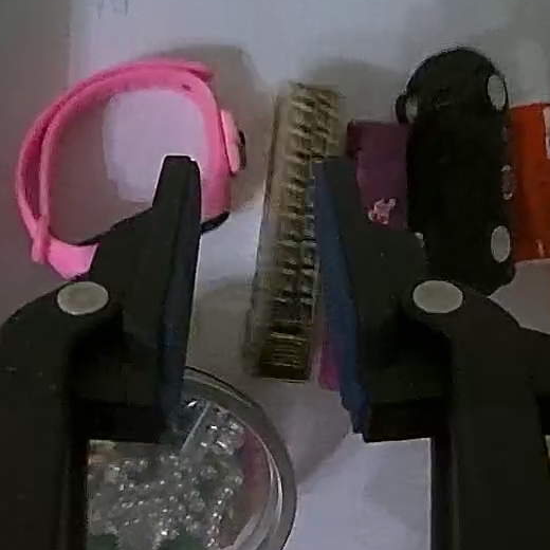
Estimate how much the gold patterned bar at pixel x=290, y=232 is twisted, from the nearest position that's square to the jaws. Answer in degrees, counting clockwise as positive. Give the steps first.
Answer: Ends: upper x=304, y=84; lower x=275, y=380
Axis, lower to upper (right, down, forward): x=0.10, y=-1.00, z=0.01
Fingers: x=-0.04, y=-0.62, z=0.78
Result: 8
